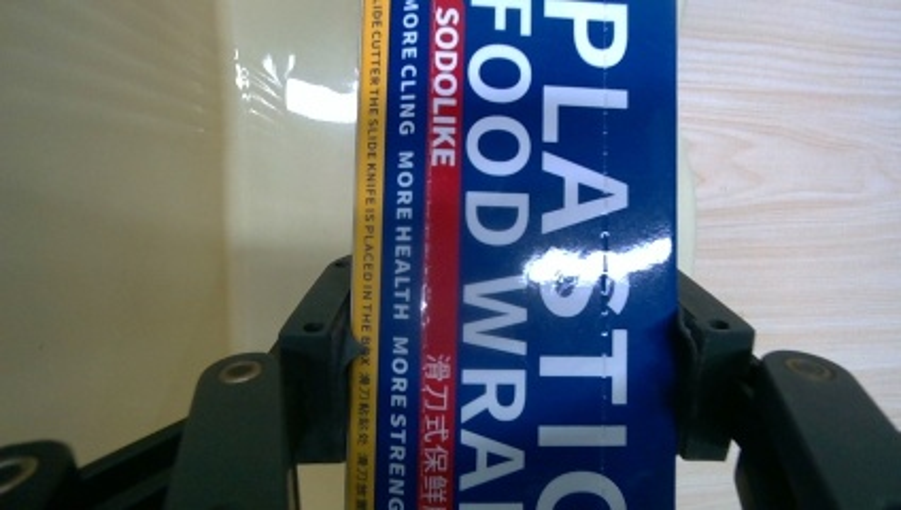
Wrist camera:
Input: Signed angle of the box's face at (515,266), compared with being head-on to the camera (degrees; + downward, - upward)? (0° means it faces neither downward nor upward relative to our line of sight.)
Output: -2
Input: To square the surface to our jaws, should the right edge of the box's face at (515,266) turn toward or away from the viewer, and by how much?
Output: turn it 1° toward the viewer
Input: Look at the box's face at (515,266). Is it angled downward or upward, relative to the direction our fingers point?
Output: upward
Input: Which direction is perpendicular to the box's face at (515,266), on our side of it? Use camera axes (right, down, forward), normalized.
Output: x=0.02, y=-0.06, z=-1.00
